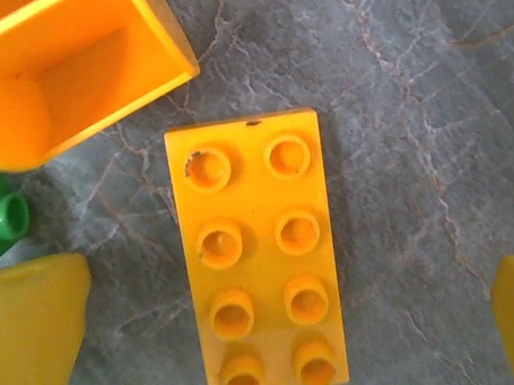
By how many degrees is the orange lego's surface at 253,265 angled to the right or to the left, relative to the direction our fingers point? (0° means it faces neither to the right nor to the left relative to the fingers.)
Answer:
to the right by 9 degrees
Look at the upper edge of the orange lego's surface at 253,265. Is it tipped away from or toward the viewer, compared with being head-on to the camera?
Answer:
toward the viewer
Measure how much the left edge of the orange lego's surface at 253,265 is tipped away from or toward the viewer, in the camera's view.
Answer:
toward the viewer by 4 degrees
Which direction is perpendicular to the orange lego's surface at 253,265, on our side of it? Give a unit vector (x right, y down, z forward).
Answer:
x=0.07, y=0.29, z=-0.95
